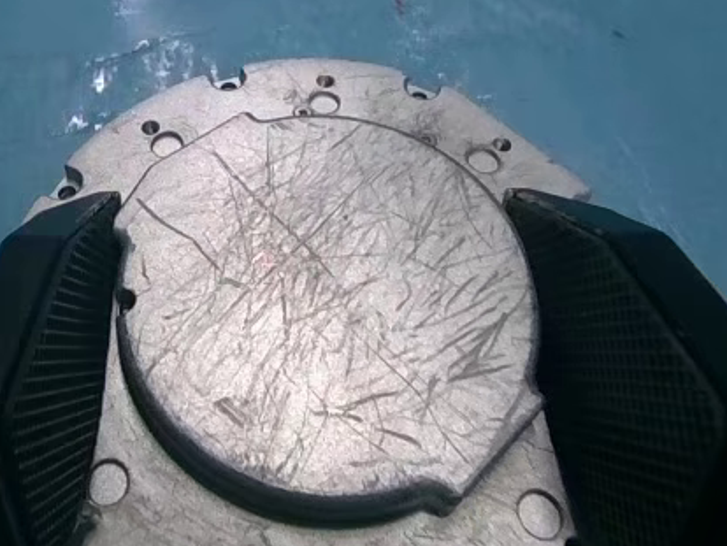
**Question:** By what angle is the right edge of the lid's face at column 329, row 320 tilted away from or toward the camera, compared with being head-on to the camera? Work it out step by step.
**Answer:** Normal (right, down, forward): x=0.09, y=-0.49, z=-0.87
Result: Away by 3°.

